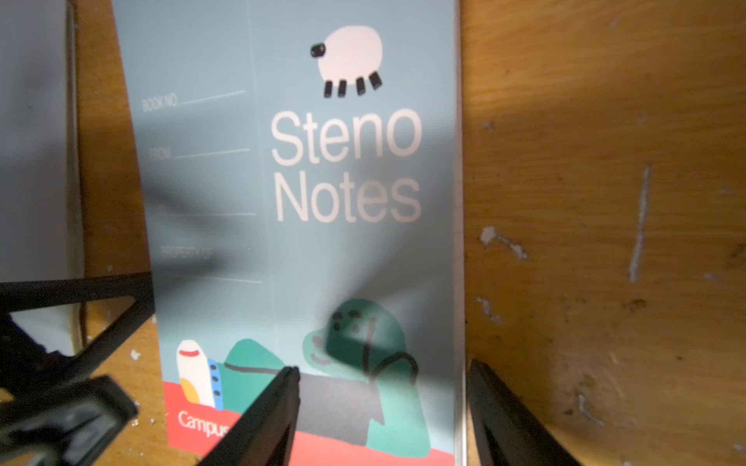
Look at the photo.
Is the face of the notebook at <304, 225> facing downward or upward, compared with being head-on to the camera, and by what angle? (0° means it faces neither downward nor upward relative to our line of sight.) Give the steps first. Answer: Normal (right, down, forward): x=-0.31, y=0.13, z=-0.94
Result: 7 degrees down
